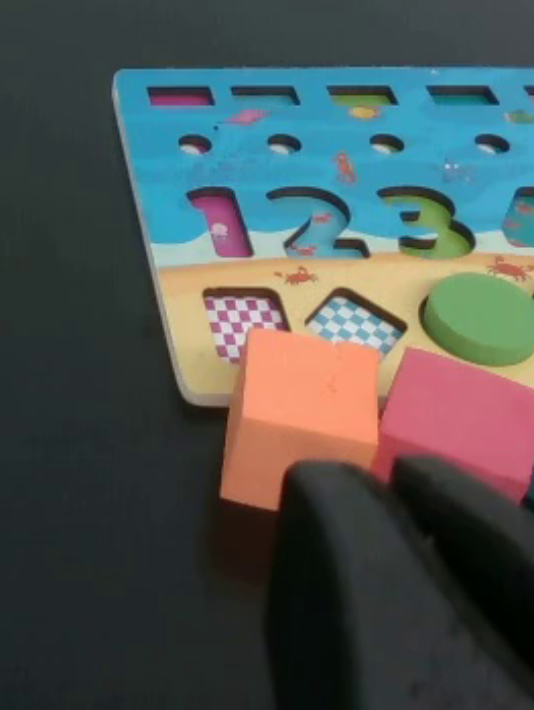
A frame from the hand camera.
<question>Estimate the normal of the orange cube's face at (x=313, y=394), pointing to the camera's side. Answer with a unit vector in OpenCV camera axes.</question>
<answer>[0.20, -0.70, -0.69]</answer>
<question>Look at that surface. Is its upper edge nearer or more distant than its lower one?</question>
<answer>more distant</answer>
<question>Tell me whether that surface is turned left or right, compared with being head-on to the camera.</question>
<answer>right</answer>
